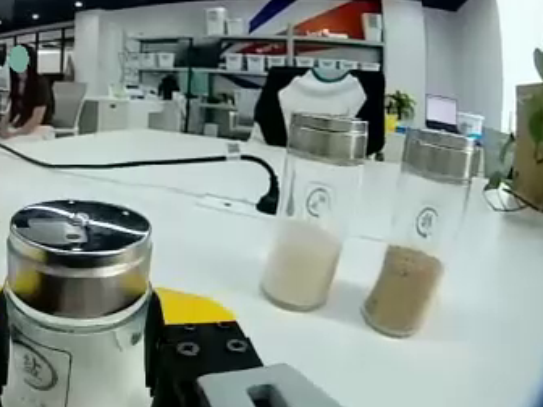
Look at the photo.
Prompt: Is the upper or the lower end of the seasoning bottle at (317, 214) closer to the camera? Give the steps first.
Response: Ends: upper (330, 116); lower (290, 309)
Axis, lower to upper (right, down, forward): (0.15, -0.95, -0.27)
Result: upper

